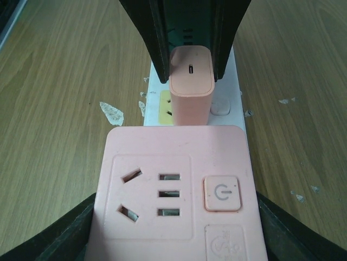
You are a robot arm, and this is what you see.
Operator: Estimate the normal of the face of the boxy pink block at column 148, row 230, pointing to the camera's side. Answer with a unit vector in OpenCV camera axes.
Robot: (-0.05, -0.48, -0.88)
